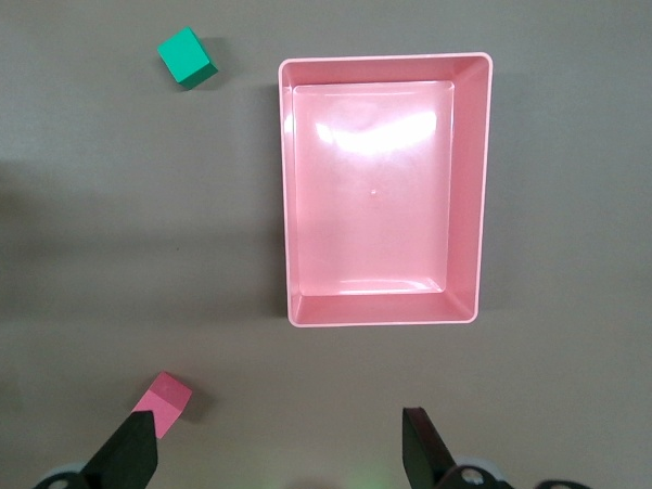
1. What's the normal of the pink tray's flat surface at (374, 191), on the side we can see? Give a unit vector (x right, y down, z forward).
(0.02, 0.19, -0.98)
